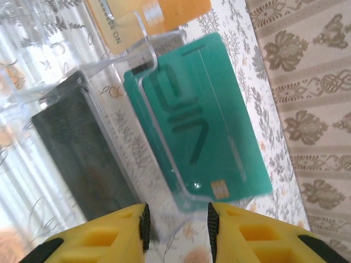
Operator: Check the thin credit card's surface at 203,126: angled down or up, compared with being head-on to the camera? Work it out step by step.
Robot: Normal (right, down, forward): [-0.19, 0.27, -0.94]
Result: Down.
